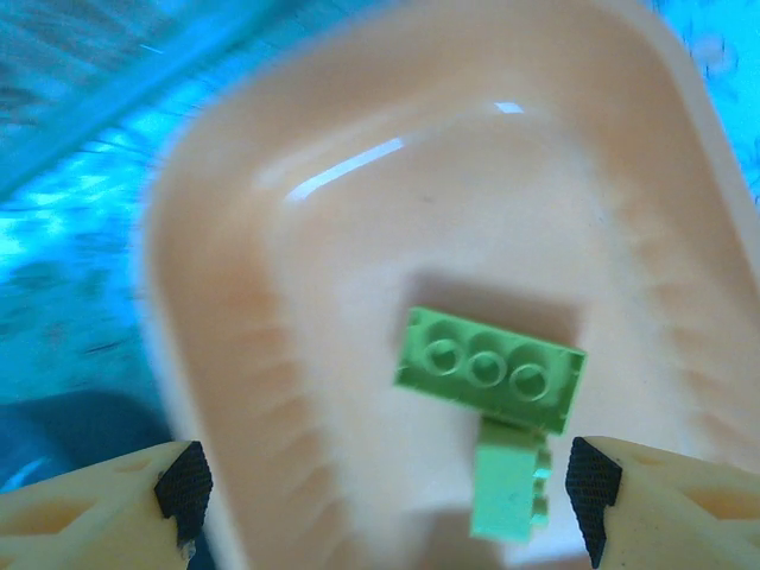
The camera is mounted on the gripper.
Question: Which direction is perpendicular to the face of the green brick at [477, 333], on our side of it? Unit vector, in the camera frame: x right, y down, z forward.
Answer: x=-0.26, y=-0.01, z=-0.97

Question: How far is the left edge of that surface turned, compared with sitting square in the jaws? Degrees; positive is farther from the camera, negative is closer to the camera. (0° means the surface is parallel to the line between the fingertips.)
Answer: 15

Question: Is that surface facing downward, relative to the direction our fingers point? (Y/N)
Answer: N

